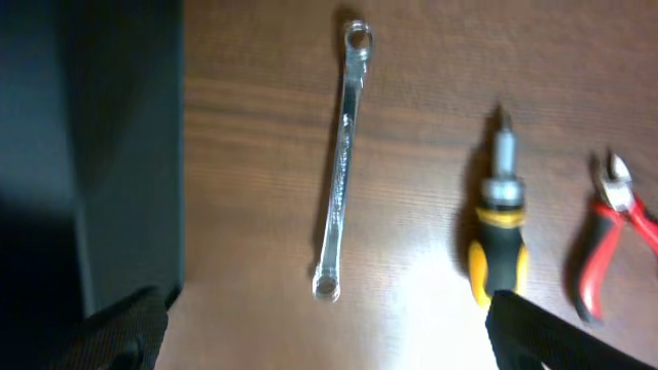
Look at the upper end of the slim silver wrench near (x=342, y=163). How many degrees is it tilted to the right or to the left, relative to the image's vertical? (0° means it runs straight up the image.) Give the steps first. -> Ends: upper (x=360, y=20); lower (x=324, y=300)
Result: 7° to the right
